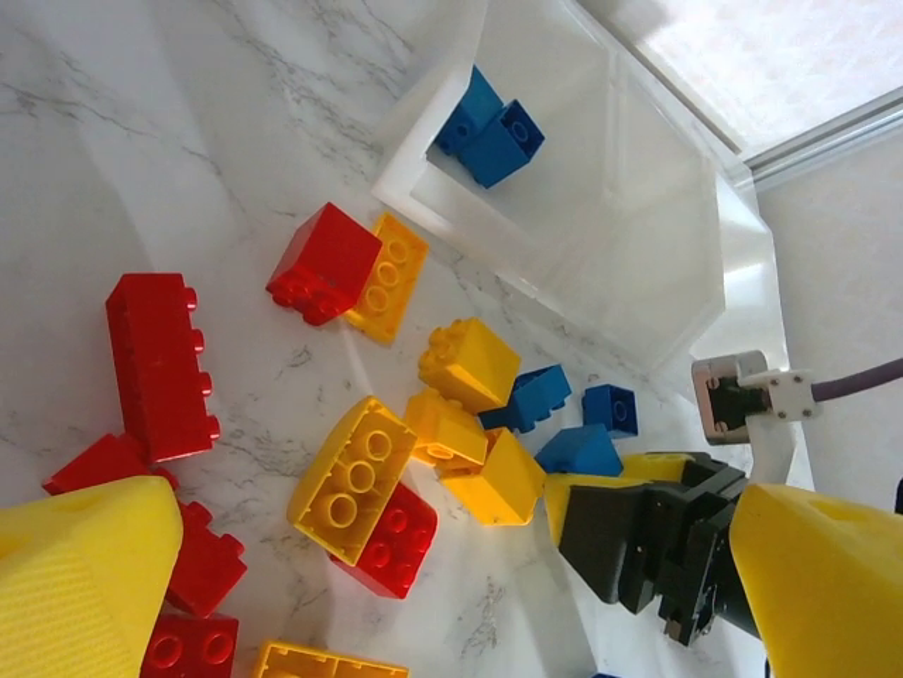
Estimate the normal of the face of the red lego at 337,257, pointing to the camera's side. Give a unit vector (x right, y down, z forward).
(0.63, -0.26, -0.73)
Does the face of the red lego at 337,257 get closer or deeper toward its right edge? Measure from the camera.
Deeper
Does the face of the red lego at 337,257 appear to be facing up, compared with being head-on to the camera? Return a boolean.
True
